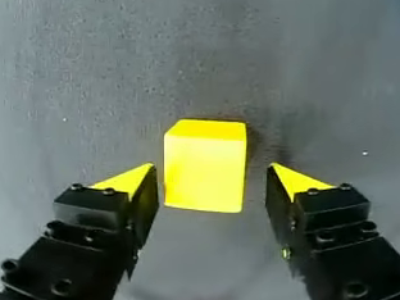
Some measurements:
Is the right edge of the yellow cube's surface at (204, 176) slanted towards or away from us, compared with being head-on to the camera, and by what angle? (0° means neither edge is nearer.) towards us by 7°
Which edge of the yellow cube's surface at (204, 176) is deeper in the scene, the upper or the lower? the lower edge
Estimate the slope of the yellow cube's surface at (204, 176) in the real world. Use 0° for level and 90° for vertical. 2°
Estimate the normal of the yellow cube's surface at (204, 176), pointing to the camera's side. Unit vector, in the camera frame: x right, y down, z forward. [-0.12, 0.28, -0.95]
